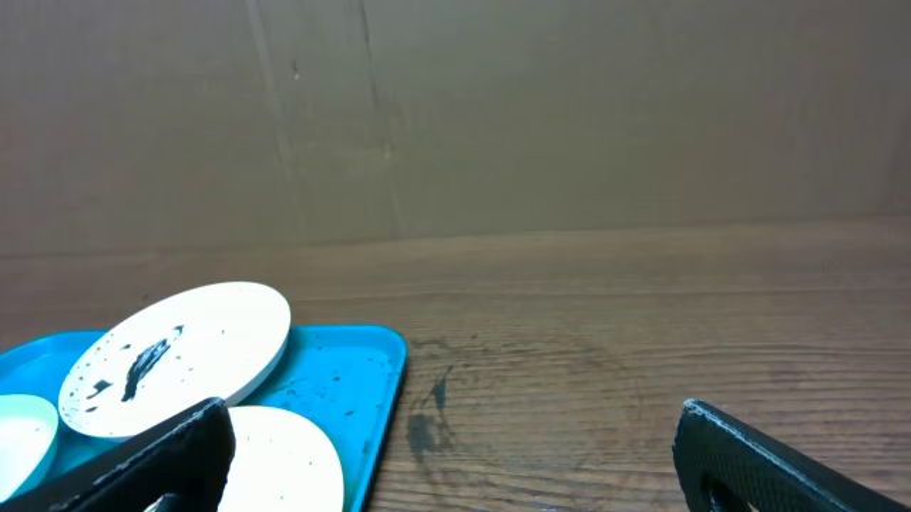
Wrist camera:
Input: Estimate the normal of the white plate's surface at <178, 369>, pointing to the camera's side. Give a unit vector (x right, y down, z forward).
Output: [-0.08, -0.83, -0.56]
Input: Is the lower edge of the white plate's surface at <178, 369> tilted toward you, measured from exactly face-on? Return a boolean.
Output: True
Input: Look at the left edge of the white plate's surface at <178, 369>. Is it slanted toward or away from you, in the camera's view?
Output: Away
